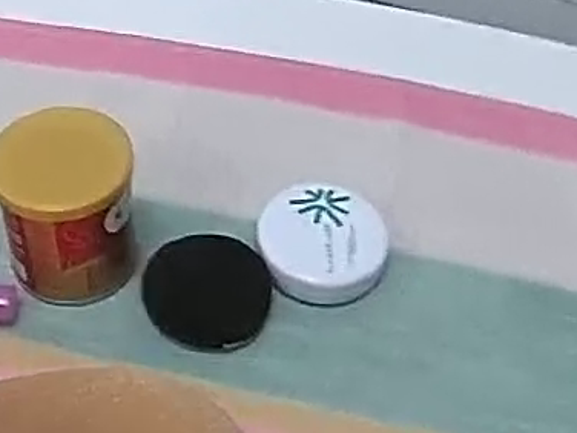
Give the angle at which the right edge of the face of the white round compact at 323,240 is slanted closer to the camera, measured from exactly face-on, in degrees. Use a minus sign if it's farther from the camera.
-7

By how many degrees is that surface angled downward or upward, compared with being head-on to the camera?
37 deg up

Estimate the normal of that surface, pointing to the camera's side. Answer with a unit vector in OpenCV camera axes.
(0.07, -0.62, -0.78)

